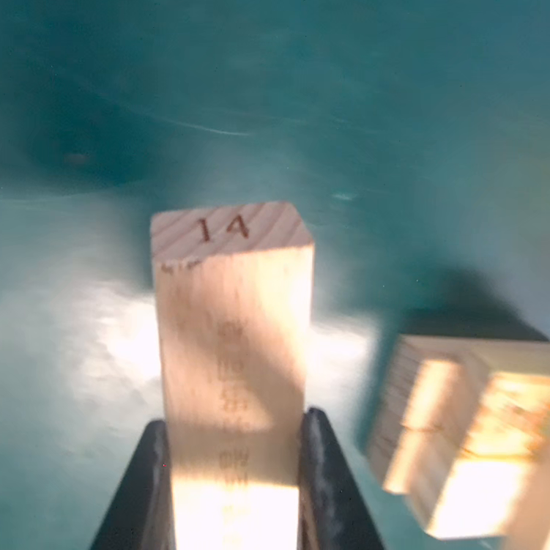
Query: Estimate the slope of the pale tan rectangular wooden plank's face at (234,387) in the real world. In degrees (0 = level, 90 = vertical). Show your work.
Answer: Normal (right, down, forward): (0.20, 0.52, -0.83)
Up: (0.35, 0.46, -0.82)
Result: 9 degrees
